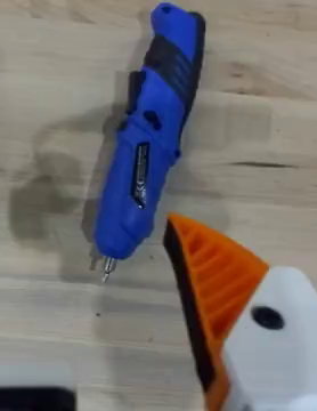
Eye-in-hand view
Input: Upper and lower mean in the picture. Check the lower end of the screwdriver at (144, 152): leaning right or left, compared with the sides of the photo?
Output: Left.
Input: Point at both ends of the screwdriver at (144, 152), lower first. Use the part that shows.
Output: (103, 282) and (189, 8)
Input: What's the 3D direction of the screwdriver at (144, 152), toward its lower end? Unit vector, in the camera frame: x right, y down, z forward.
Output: (-0.30, 0.95, 0.02)
